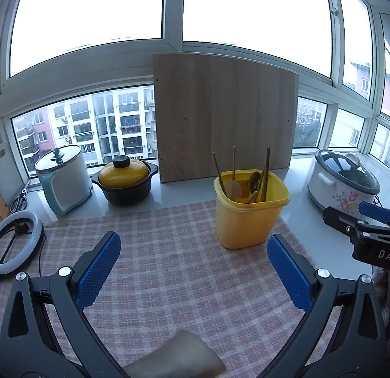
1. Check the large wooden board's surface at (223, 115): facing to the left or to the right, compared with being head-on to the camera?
Right.
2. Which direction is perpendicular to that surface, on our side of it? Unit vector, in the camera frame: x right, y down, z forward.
[0.27, 0.46, -0.85]
